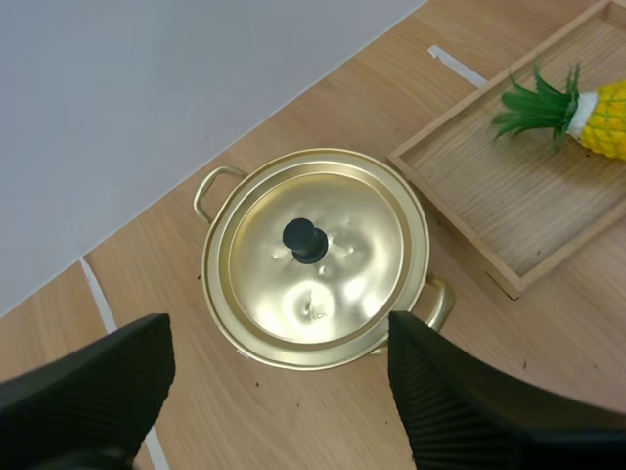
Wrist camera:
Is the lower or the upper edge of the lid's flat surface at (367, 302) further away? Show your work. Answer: Normal (right, down, forward): x=-0.28, y=-0.38, z=-0.88
Result: the upper edge
